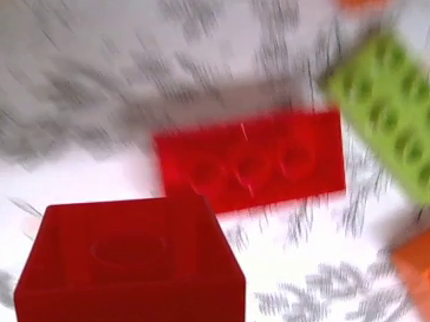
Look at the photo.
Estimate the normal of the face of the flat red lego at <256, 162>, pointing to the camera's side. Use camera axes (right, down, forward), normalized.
(0.26, 0.14, -0.96)
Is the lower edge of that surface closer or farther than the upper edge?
Farther
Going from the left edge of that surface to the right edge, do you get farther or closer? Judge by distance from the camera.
Farther
